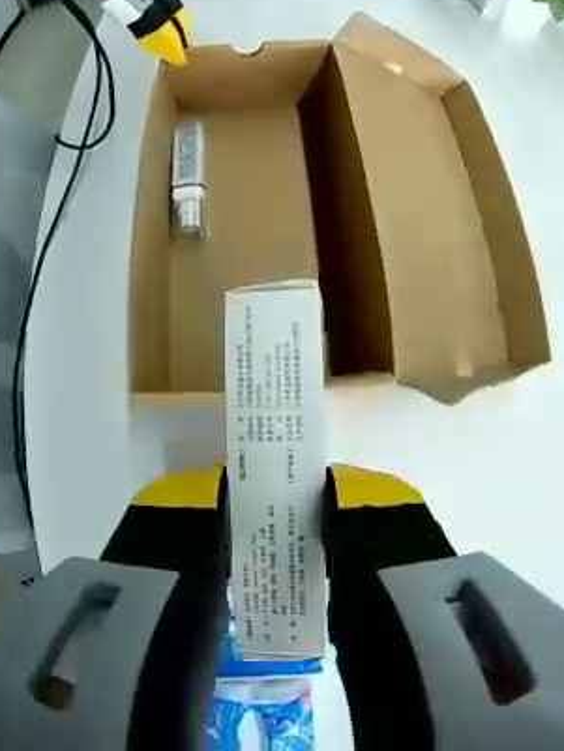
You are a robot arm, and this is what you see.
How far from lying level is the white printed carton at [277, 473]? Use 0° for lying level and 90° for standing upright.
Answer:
3 degrees
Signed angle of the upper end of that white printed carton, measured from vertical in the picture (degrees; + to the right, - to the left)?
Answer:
-1
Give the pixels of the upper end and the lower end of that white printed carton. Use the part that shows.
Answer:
[273, 280] and [280, 661]
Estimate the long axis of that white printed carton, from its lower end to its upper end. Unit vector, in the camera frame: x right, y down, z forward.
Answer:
x=-0.02, y=-0.99, z=0.15
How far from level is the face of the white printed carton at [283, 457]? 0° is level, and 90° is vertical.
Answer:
6 degrees
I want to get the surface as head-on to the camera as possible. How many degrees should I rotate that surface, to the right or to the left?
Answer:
Turn it 3 degrees right
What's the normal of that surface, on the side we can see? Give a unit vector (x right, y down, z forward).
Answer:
x=-0.05, y=-0.15, z=-0.99
